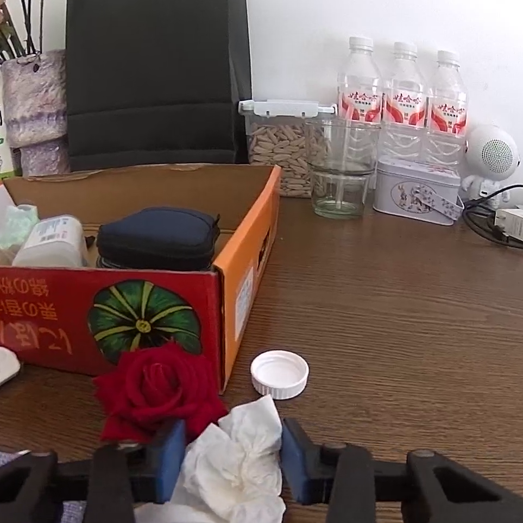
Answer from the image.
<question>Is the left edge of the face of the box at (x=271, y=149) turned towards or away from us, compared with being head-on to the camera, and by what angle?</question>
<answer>away by 9 degrees</answer>
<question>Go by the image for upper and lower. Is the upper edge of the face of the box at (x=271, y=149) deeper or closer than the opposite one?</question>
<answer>closer</answer>
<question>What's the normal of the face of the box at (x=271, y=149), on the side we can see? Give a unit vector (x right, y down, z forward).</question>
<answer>[-0.18, 0.43, -0.88]</answer>
